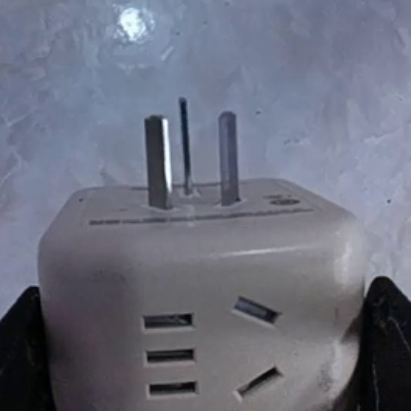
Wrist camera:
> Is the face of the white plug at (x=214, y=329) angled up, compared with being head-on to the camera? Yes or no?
No.
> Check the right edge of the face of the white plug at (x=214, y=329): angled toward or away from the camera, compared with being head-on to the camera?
Away.
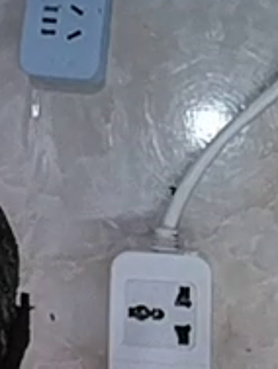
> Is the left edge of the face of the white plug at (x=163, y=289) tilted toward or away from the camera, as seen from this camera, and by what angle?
4 deg away.
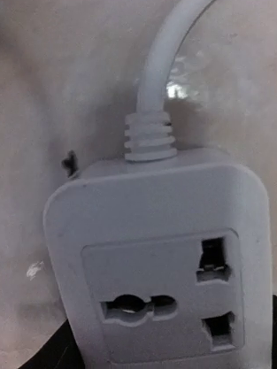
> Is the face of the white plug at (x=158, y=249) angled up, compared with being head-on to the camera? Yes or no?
No.
